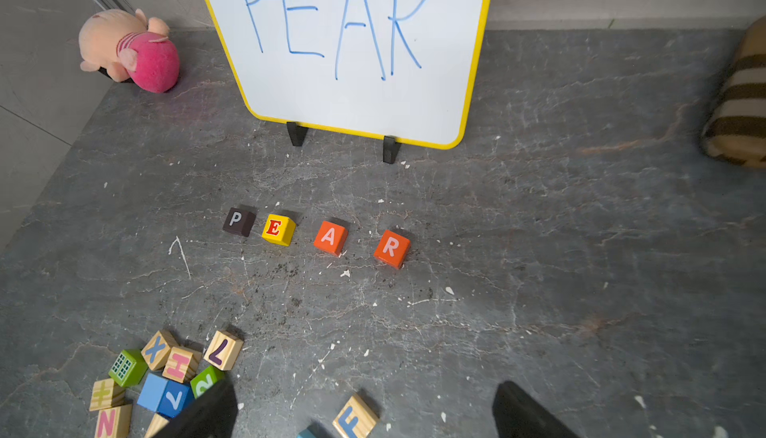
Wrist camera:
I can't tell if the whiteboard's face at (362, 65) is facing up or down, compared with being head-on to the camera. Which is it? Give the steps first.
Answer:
Normal (right, down, forward): (-0.37, 0.66, -0.65)
Result: down
